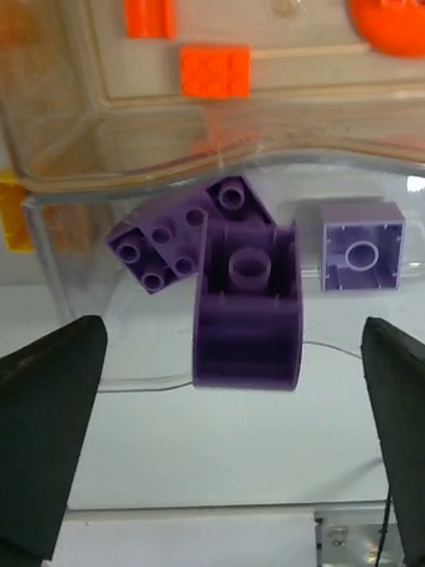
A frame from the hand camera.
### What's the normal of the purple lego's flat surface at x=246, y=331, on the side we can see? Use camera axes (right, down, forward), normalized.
(-0.19, 0.05, -0.98)

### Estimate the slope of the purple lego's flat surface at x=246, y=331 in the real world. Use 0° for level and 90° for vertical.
31°

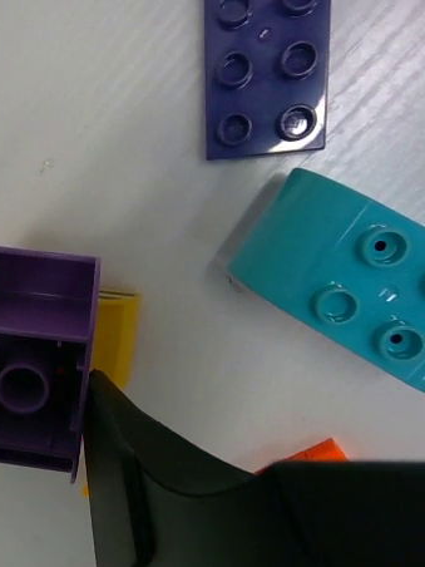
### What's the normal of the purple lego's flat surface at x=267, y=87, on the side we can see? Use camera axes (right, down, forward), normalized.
(-0.07, 0.20, -0.98)

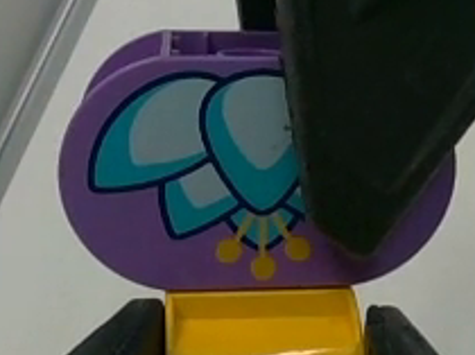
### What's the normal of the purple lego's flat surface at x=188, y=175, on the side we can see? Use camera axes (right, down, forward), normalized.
(0.04, 0.31, -0.95)

